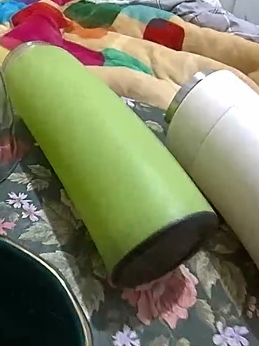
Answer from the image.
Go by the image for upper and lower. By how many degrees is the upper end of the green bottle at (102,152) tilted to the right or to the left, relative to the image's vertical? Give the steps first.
Ends: upper (13,49); lower (173,268)
Result: 36 degrees left.

